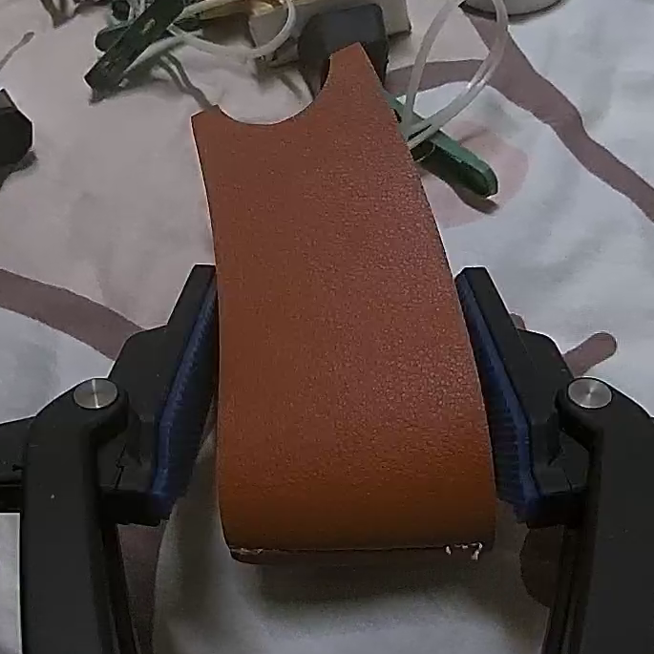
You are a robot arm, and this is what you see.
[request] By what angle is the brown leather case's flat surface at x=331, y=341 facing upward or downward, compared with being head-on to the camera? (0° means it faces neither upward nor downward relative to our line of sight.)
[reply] 22° upward
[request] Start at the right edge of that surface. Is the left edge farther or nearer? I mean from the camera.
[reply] Farther
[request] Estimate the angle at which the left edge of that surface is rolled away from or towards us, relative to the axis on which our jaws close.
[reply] 7° away from us
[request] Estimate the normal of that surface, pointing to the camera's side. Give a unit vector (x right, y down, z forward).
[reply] [-0.14, -0.39, -0.91]
